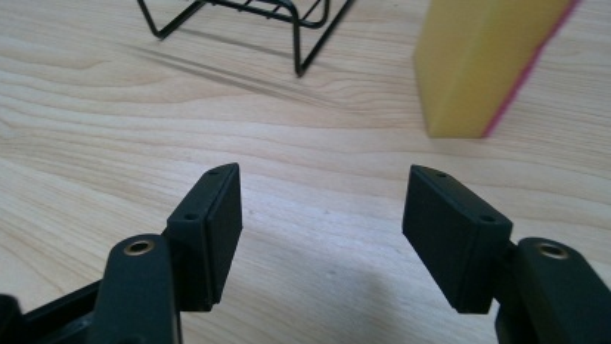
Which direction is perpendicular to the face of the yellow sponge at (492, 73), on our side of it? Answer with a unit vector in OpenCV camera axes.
x=-0.10, y=0.83, z=-0.55
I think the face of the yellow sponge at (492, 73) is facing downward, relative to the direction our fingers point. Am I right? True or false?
true
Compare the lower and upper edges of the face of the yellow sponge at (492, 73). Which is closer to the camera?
upper
